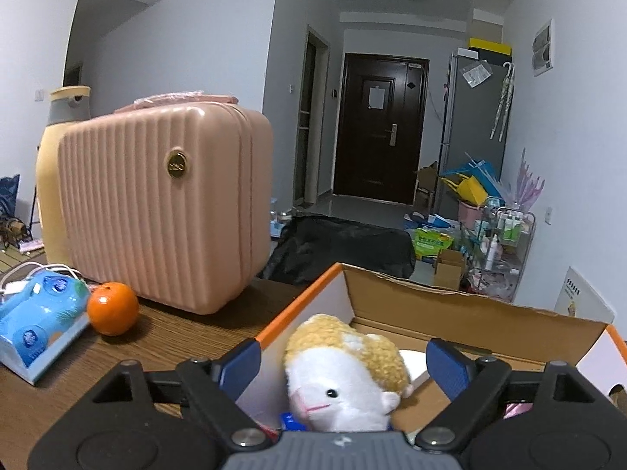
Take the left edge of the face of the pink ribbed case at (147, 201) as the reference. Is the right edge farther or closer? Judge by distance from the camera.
Closer.

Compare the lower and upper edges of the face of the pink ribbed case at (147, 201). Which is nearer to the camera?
The upper edge.

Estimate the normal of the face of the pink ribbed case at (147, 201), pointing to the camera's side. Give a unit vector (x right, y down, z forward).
x=-0.27, y=0.29, z=-0.92

